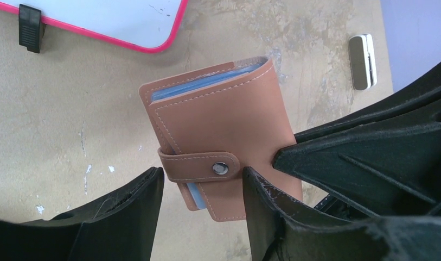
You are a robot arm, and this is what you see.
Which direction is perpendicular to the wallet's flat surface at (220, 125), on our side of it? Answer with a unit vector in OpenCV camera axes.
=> (0.00, 0.49, -0.87)
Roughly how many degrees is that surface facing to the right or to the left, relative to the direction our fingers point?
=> 1 degree to the left.
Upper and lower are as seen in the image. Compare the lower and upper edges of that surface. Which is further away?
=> The lower edge.
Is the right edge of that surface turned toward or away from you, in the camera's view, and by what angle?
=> 0 degrees.
